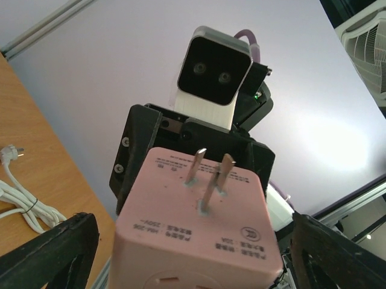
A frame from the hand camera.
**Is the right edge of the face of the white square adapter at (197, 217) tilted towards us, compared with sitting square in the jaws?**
no

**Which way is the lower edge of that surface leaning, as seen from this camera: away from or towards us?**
towards

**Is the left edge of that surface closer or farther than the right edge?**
closer

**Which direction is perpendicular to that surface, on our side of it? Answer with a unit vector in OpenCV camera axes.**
(0.24, -0.85, -0.47)

